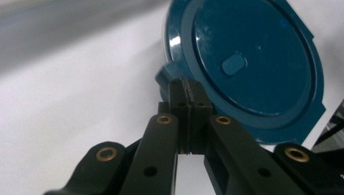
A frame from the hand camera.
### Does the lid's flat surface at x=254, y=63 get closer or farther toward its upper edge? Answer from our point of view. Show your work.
Normal (right, down, forward): (0.28, -0.21, -0.94)
Result: Farther

